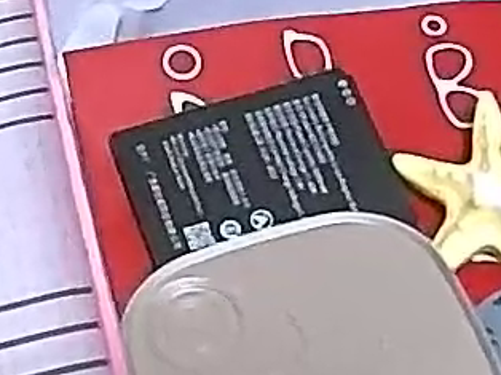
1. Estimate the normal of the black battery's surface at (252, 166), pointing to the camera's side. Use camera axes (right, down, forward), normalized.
(0.05, -0.54, -0.84)
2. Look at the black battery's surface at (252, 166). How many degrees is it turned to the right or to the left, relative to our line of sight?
4° to the right
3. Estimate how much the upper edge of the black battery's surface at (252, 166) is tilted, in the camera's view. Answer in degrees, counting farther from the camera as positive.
34
